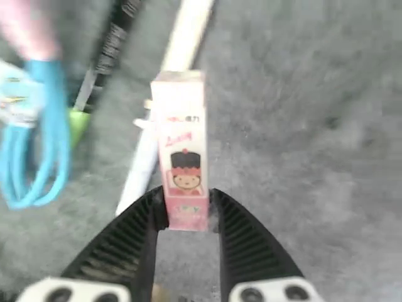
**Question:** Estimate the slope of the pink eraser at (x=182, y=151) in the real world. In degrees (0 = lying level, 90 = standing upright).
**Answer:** 9 degrees

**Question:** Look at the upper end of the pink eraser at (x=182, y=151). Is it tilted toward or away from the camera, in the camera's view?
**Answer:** toward

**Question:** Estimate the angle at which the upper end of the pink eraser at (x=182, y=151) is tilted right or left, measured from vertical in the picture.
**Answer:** 5 degrees left

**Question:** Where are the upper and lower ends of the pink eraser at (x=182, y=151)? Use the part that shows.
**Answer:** (x=175, y=70) and (x=189, y=232)

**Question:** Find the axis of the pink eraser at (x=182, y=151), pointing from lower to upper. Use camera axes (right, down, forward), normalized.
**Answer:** x=-0.03, y=-0.83, z=-0.56

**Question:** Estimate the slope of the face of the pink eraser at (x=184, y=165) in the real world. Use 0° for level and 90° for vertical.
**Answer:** 9 degrees

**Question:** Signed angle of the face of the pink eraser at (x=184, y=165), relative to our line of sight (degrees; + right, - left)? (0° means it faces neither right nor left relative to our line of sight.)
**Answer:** -6

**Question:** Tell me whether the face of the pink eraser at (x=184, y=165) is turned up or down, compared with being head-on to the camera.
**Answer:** down

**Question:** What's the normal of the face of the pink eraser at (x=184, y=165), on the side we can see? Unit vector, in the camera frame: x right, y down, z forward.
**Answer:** x=-0.04, y=0.56, z=-0.83

